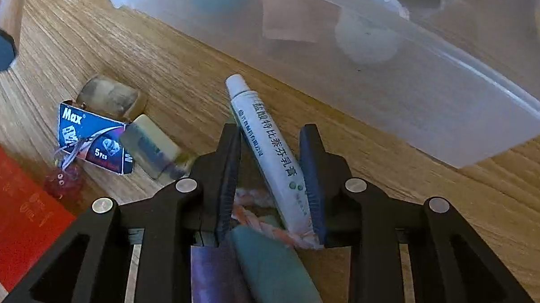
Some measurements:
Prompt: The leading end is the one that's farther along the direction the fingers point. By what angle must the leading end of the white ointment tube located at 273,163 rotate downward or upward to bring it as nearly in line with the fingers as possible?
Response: Turn it downward by 39 degrees

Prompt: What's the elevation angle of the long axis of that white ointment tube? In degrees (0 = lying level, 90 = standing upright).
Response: 4 degrees

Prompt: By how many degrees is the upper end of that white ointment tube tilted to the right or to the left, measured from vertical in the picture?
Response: To the left by 24 degrees

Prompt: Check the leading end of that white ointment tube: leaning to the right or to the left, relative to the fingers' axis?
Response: To the left

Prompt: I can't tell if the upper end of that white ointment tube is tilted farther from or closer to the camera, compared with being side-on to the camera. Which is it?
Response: Farther from the camera

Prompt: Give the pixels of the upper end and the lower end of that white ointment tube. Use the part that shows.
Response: 235,74 and 315,250

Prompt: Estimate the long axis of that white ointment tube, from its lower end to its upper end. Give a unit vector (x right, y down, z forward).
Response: x=-0.39, y=-0.88, z=0.29

